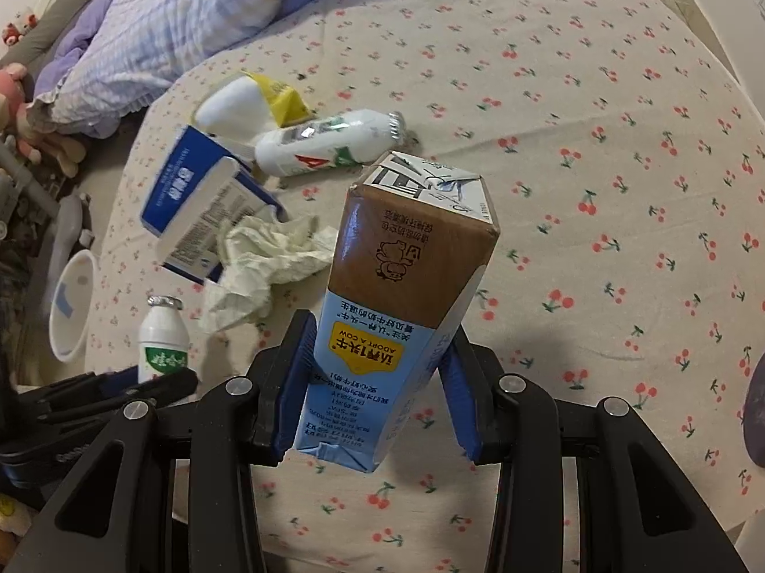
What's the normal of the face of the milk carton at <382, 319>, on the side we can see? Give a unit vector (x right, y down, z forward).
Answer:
[-0.17, 0.46, -0.87]
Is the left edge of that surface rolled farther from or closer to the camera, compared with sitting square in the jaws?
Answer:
farther from the camera
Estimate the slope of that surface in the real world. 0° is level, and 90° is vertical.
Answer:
44°
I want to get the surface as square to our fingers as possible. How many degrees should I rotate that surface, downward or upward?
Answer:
turn it upward by 4°
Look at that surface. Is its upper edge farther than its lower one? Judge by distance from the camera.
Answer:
no
